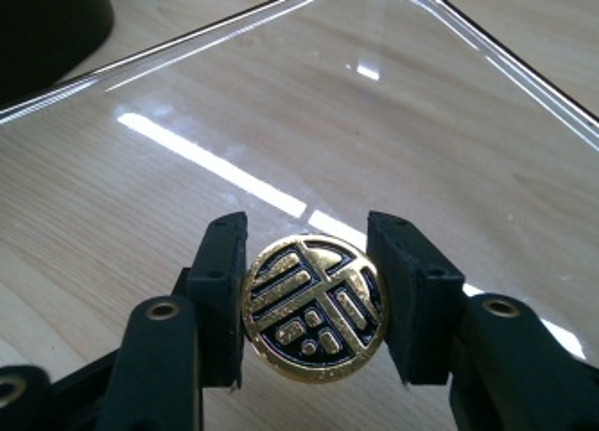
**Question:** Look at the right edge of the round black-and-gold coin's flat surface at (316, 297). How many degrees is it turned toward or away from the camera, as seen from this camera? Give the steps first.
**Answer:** Normal (right, down, forward): x=0.04, y=-0.46, z=-0.89
Result: 5° away

